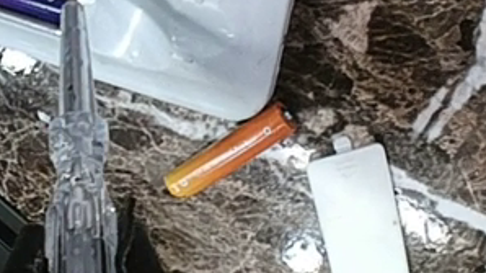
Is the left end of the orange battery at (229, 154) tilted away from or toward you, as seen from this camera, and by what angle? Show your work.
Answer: Ends: left (170, 192); right (288, 113)
Axis, right to left (right, down, forward): x=-0.78, y=0.53, z=0.34
Result: 22 degrees away
